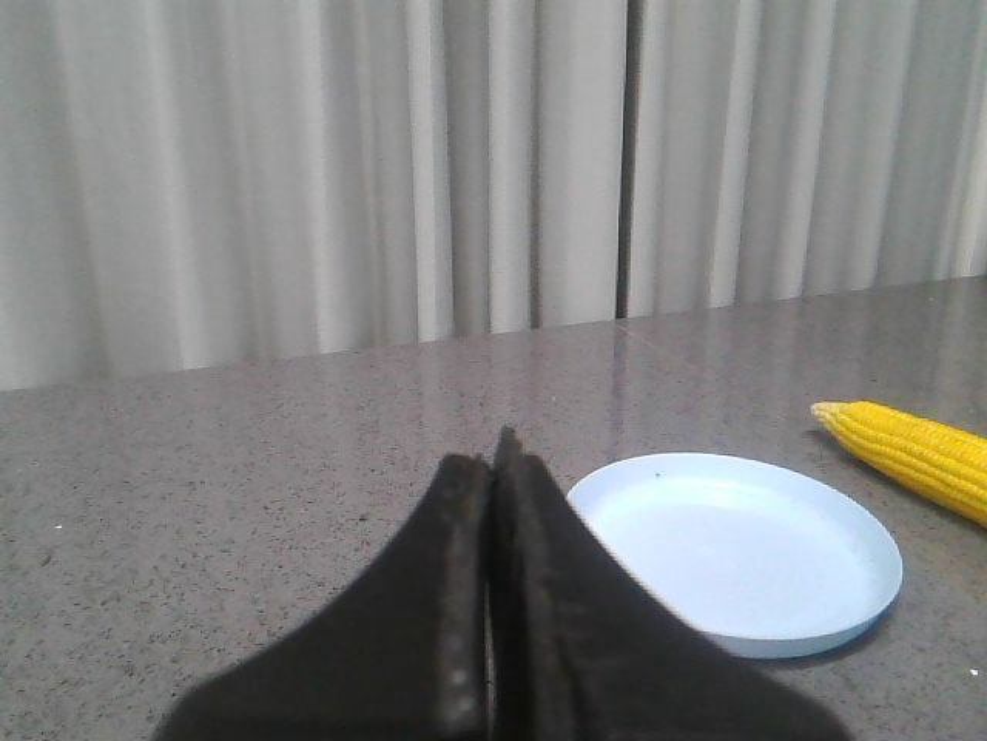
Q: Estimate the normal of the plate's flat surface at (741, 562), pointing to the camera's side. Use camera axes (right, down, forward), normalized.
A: x=-0.03, y=-0.93, z=-0.36
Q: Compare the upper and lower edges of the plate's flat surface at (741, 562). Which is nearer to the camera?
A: lower
